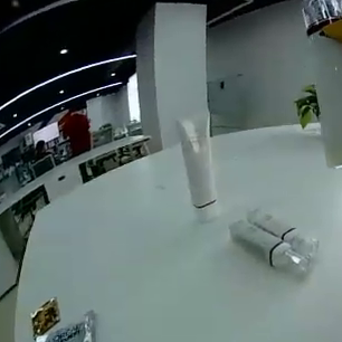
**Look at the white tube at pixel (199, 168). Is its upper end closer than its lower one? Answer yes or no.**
yes

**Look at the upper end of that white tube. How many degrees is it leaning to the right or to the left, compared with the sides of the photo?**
left by 8°

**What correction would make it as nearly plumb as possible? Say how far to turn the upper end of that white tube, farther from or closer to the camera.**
turn it closer to the camera by 1°

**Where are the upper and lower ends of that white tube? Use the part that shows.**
(192, 115) and (208, 220)

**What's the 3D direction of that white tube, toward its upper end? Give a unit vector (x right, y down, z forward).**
(-0.22, -0.95, -0.23)

